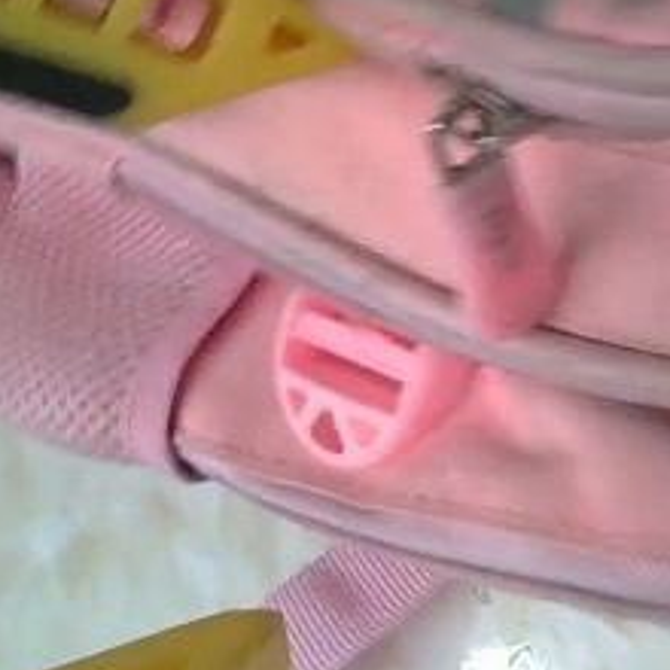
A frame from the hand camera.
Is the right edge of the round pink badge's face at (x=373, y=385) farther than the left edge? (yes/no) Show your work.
Normal (right, down, forward): (-0.71, 0.16, -0.68)
Result: no
